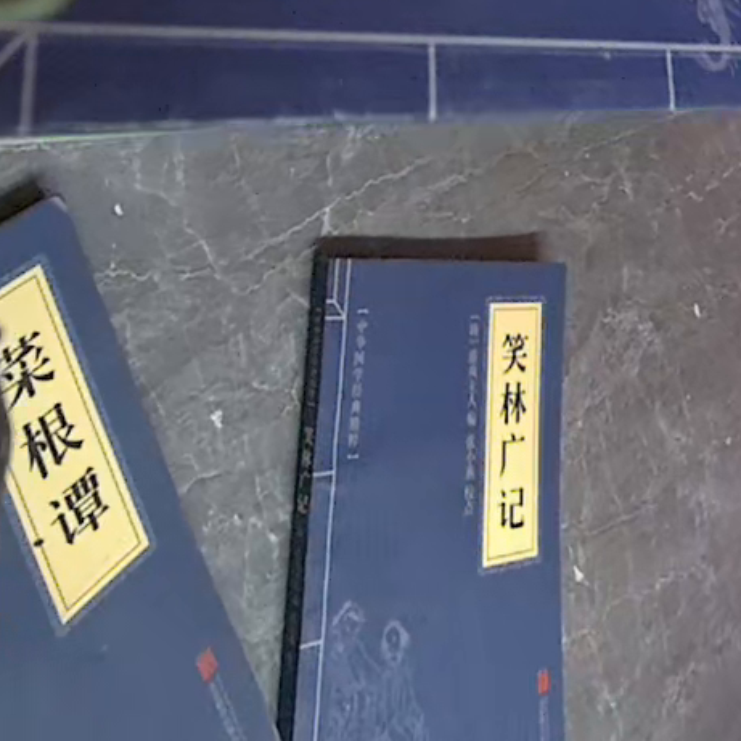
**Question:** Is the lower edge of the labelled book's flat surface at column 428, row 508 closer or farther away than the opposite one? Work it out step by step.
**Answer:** Normal (right, down, forward): (0.60, 0.09, -0.79)
Result: farther away

